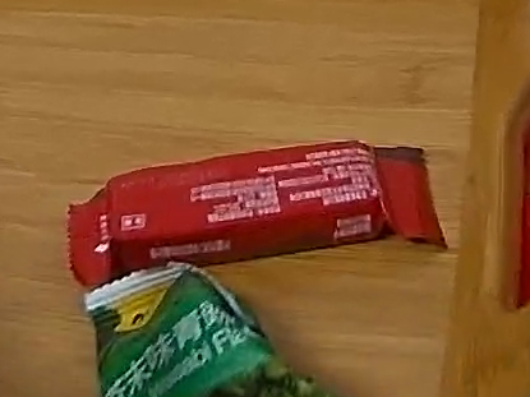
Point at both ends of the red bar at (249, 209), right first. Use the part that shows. (433, 177) and (64, 233)
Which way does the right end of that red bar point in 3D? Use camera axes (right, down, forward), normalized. x=0.99, y=-0.15, z=0.06
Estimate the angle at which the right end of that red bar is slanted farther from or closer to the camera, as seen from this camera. 3° farther
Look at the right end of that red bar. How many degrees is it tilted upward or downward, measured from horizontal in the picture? 9° up
